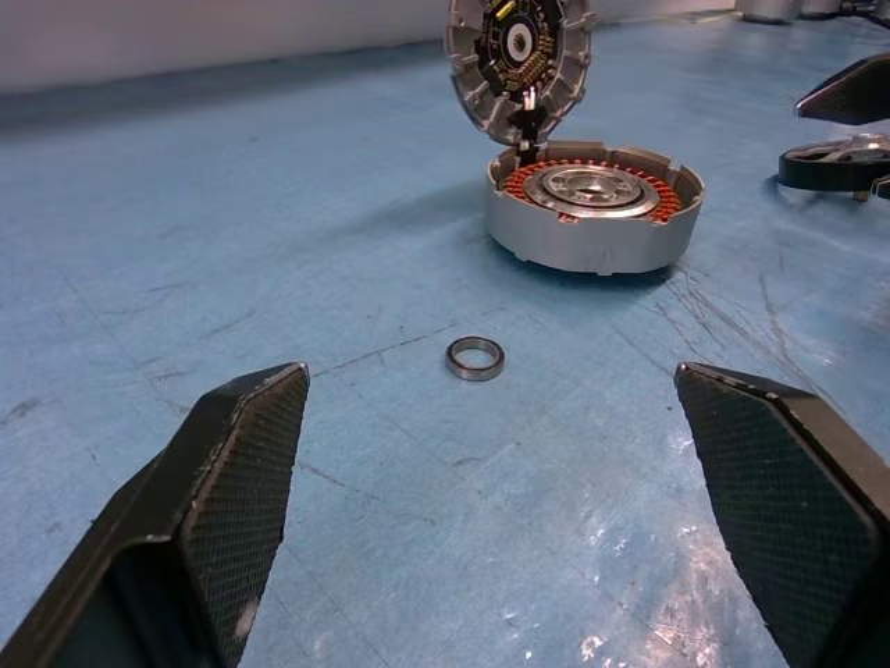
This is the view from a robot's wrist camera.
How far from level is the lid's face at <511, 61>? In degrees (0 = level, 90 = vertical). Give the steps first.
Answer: Normal (right, down, forward): (0.37, 0.32, -0.87)
Up: (0.01, -0.80, -0.60)
Result: 74°
